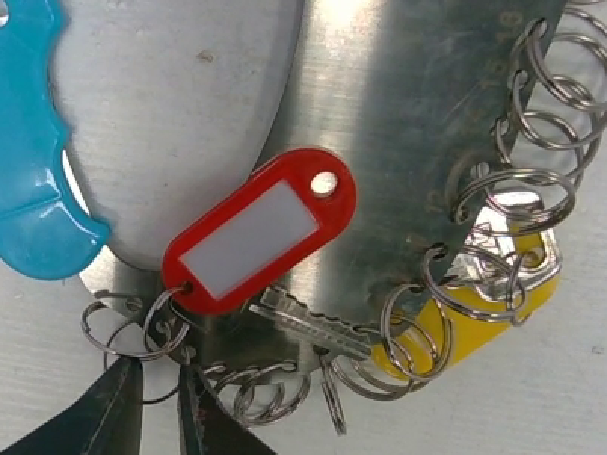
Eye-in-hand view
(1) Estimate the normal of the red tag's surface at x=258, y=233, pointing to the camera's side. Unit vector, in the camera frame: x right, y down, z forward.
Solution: x=0.06, y=0.25, z=-0.97
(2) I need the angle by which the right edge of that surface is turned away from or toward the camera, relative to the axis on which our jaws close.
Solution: Toward the camera by 7 degrees.
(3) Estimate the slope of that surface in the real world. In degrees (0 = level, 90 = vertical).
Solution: 8 degrees.
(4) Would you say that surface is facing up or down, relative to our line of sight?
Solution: Down.
